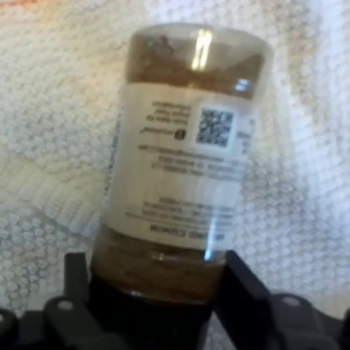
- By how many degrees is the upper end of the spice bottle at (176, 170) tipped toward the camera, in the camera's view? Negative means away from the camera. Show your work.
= Ends: upper (202, 25); lower (152, 303)
Axis, lower to upper (right, down, forward): [0.16, -0.99, 0.00]
Result: 0
